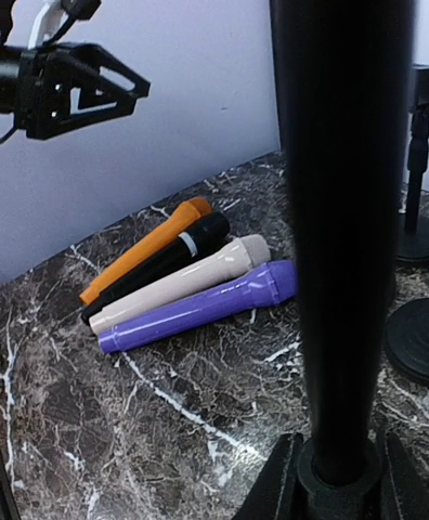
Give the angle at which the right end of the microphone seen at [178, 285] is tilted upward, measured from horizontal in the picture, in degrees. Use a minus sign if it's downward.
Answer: 24
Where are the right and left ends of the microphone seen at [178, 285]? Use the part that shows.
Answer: [267, 246] and [90, 325]
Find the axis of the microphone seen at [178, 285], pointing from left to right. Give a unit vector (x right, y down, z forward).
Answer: (0.92, -0.39, 0.11)
